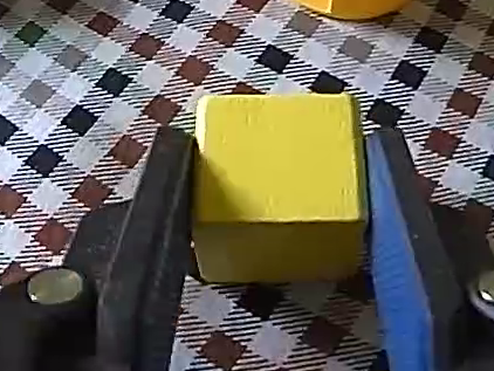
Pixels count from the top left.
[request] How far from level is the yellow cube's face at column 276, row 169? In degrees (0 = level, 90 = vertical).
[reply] 4°.
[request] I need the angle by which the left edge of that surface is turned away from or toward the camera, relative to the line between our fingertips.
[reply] Away from the camera by 2°.
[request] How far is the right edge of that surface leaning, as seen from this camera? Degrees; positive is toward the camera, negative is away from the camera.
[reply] 1
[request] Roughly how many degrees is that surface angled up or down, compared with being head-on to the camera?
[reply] Up by 23°.
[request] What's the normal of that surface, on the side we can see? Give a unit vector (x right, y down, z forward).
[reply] x=-0.05, y=-0.37, z=-0.93
